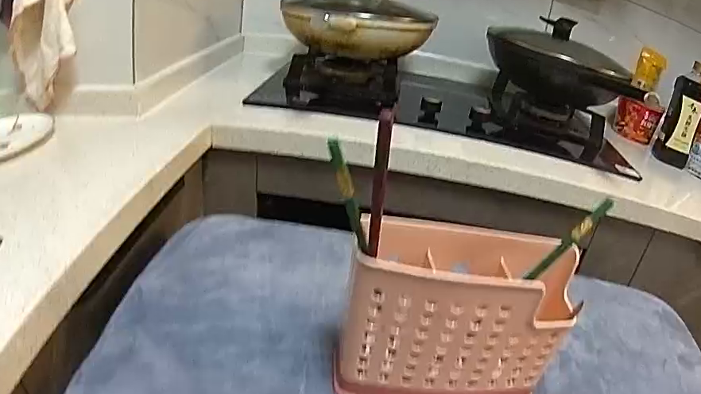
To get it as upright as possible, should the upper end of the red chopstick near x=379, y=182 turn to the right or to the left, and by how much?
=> turn it to the right by 4 degrees
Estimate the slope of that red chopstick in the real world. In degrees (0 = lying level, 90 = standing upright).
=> 77 degrees
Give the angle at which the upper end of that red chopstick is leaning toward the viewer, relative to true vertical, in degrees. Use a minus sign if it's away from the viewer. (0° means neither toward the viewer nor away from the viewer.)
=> 12
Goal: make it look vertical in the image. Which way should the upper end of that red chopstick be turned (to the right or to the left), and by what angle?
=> turn it to the left by 6 degrees
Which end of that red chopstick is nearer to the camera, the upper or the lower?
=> the upper end
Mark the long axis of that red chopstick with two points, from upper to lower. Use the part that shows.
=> x=387, y=107 and x=372, y=256
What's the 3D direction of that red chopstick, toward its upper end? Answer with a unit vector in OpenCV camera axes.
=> x=0.04, y=-0.77, z=-0.63
